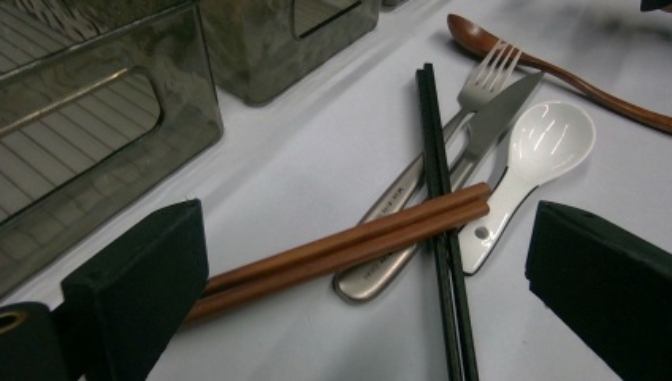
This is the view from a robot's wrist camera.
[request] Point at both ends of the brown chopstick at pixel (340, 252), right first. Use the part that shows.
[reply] (491, 194) and (181, 311)
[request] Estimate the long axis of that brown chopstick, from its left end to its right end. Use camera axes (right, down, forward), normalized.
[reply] [0.92, -0.31, 0.23]
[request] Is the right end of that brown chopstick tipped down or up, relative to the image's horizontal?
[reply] up
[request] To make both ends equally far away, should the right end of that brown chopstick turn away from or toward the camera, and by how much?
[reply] turn it 13 deg toward the camera
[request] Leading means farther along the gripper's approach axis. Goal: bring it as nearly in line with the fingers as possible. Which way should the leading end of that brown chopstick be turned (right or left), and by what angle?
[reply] turn it 71 deg left
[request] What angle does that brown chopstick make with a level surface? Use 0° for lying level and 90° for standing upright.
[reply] 5 deg
